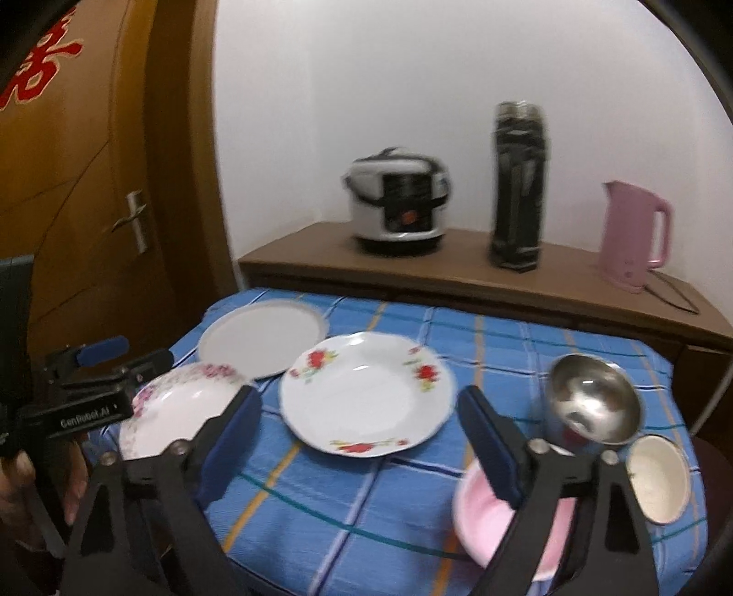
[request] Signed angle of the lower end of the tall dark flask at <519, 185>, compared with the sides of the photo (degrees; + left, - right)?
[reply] 1
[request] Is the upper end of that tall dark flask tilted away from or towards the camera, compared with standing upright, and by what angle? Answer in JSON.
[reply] {"direction": "away", "degrees": 1}
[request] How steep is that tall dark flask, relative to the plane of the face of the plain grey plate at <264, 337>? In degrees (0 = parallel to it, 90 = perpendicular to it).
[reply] 86 degrees
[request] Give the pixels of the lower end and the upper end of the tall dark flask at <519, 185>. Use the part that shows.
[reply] <513, 271> and <515, 101>
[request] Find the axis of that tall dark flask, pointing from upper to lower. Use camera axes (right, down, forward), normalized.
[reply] [0.07, 0.90, 0.42]
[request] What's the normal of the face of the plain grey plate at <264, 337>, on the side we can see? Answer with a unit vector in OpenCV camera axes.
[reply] [-0.03, -0.88, -0.47]
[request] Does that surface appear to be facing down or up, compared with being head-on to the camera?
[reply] up
